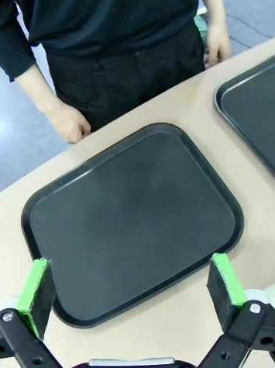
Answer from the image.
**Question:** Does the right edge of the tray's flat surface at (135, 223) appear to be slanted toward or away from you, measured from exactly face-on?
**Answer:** Toward

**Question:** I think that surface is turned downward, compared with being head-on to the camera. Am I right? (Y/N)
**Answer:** N

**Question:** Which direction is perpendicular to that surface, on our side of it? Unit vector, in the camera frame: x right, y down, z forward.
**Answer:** [-0.20, -0.37, -0.91]

